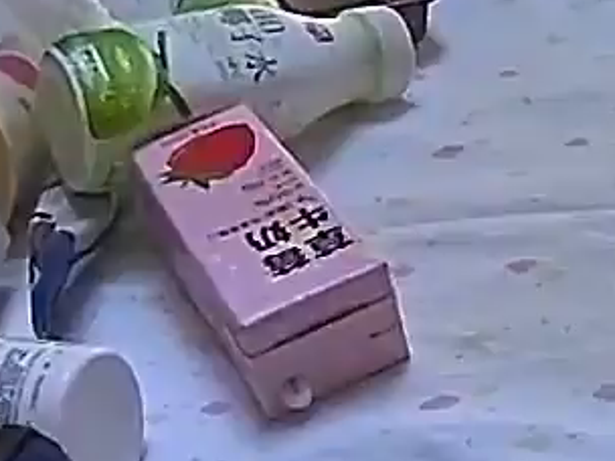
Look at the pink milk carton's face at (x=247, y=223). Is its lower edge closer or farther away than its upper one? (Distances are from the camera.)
Closer.
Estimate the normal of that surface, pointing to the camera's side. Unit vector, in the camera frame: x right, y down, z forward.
x=-0.21, y=-0.78, z=-0.58
